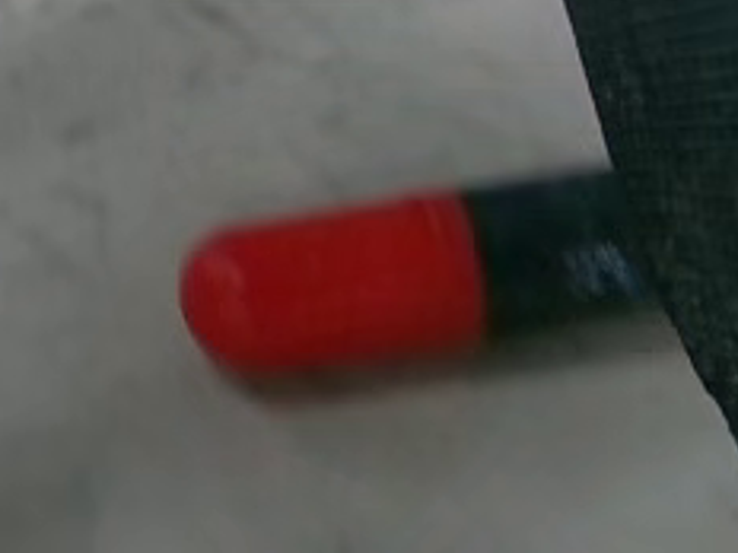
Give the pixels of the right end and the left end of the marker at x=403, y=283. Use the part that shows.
x=639, y=242 and x=184, y=322
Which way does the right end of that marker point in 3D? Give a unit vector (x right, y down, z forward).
(0.95, -0.21, 0.21)
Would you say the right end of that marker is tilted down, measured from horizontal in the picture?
no
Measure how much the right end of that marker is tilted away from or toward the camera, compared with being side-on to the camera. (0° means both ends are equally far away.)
14 degrees away
